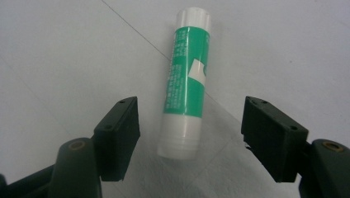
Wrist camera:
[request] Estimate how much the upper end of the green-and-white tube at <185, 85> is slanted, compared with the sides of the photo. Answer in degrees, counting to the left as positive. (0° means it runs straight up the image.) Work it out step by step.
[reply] Ends: upper <194, 7>; lower <176, 158>
Result: -7
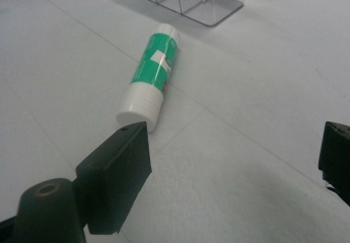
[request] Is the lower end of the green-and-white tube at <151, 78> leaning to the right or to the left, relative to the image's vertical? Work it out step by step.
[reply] Ends: lower <132, 129>; upper <171, 26>
Result: left
